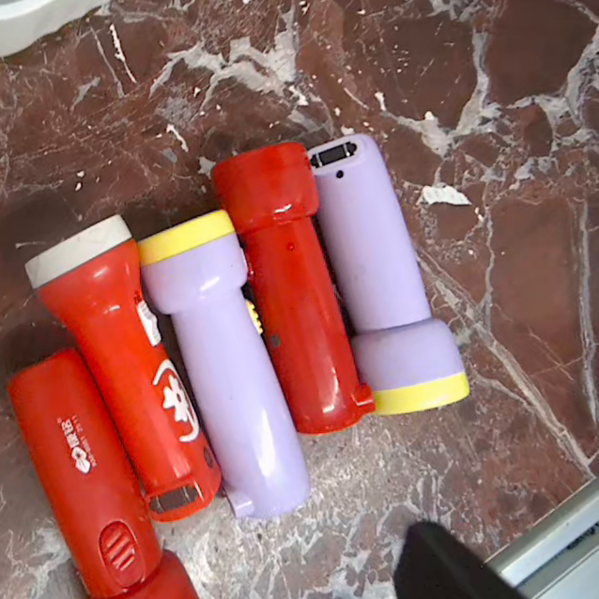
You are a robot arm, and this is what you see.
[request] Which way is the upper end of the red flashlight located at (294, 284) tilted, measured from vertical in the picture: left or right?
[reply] left
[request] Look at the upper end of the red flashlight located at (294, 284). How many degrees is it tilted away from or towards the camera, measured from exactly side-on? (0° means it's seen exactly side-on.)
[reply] 5 degrees towards the camera
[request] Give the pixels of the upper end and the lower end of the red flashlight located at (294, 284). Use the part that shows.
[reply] (259, 149) and (332, 432)
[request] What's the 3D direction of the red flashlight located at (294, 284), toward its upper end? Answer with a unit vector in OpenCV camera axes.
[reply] x=-0.23, y=-0.97, z=-0.10
